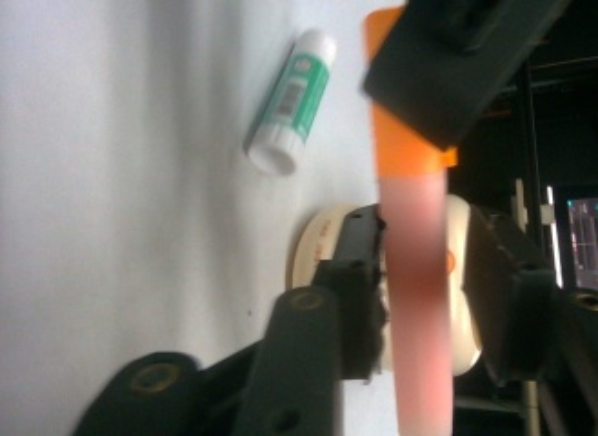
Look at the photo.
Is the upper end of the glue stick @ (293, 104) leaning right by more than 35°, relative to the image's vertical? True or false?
false
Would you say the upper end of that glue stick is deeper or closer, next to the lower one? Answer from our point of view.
deeper
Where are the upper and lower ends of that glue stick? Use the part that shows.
(321, 32) and (268, 173)
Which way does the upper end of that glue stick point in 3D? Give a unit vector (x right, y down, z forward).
[0.25, -0.85, 0.47]
